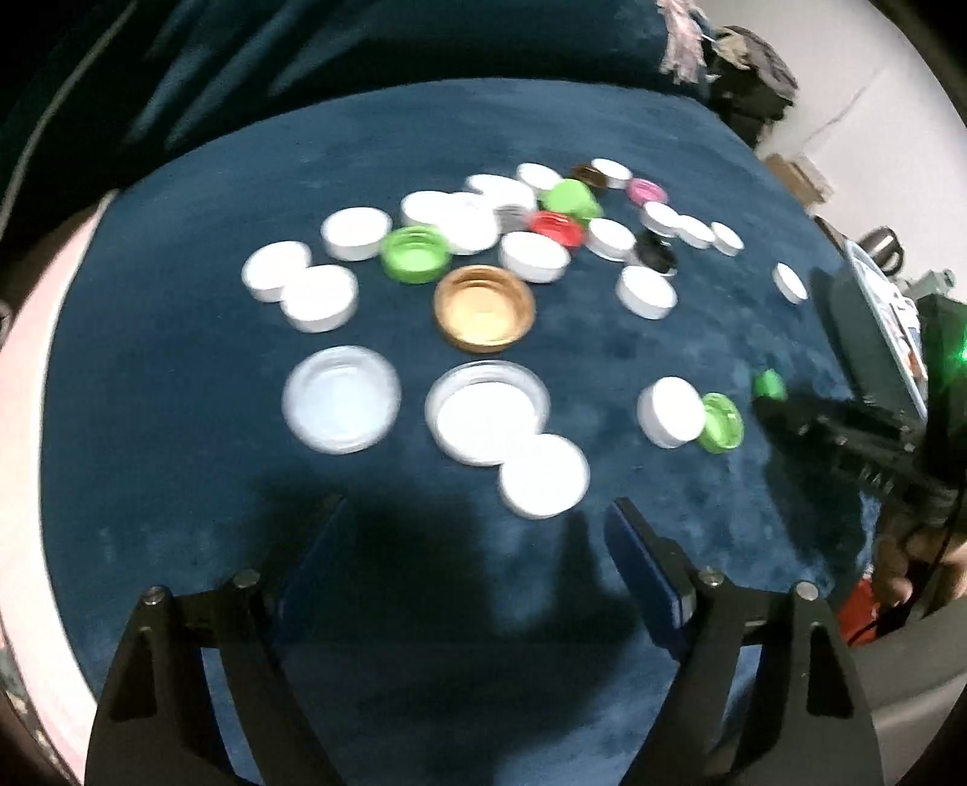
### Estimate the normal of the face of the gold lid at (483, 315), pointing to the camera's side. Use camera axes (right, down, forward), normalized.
x=0.17, y=-0.32, z=-0.93

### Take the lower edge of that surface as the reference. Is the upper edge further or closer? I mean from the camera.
further

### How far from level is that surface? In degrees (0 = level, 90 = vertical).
6 degrees

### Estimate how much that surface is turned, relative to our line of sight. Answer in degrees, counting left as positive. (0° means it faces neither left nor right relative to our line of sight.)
-11

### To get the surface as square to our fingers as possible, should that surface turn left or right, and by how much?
turn it 10 degrees left

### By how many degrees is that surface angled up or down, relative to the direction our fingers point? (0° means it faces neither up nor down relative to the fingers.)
33 degrees up

